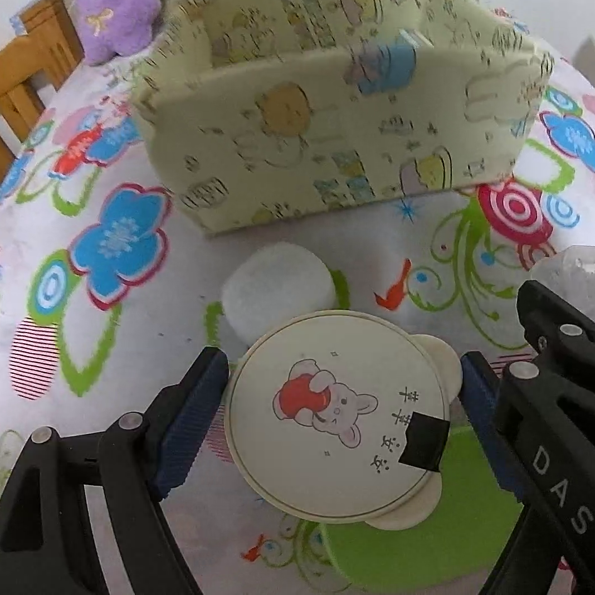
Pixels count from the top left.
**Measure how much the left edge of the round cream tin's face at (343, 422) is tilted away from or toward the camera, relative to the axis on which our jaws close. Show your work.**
Normal (right, down, forward): (-0.13, -0.45, -0.88)
Line between the fingertips: (0.99, 0.01, -0.11)
Result: away by 2 degrees

